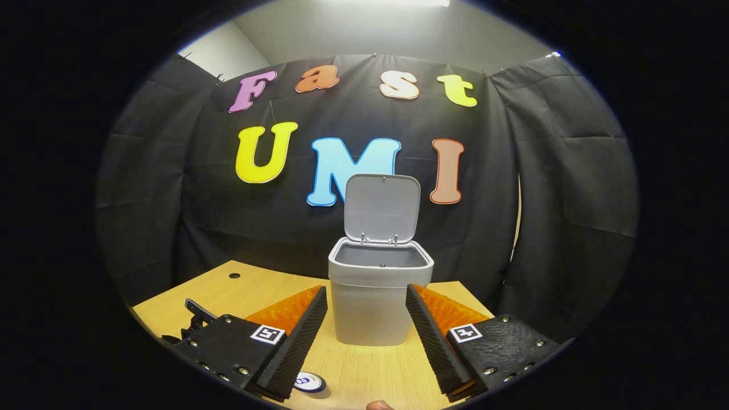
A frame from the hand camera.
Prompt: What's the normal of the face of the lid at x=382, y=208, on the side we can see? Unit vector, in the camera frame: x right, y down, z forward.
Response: [-0.06, 0.19, -0.98]

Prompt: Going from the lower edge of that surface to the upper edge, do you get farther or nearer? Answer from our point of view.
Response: nearer

